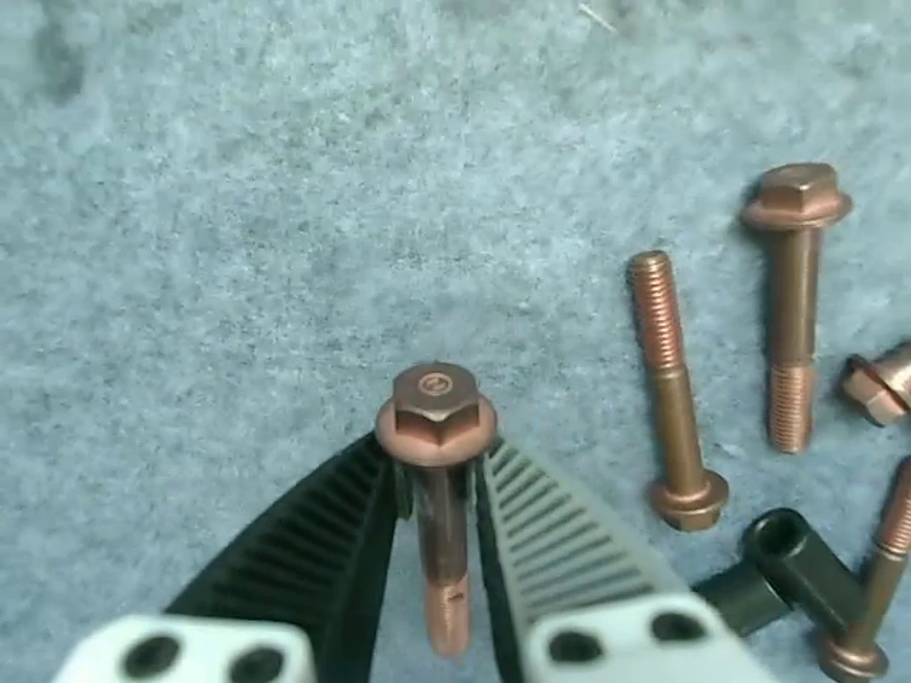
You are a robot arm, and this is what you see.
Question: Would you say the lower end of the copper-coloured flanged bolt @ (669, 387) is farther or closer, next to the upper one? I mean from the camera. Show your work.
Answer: Ends: lower (694, 530); upper (647, 251)
Axis, upper to lower (right, down, forward): [0.26, 0.91, 0.33]
Result: Farther.

